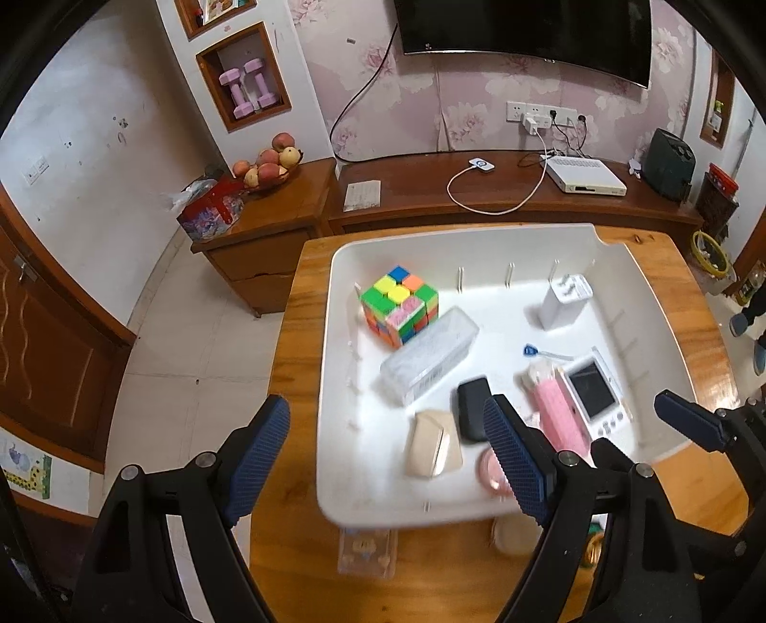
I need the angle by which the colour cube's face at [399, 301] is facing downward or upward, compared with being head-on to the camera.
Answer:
35 degrees up
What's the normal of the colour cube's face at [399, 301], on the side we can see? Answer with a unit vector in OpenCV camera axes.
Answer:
[-0.15, -0.54, -0.83]
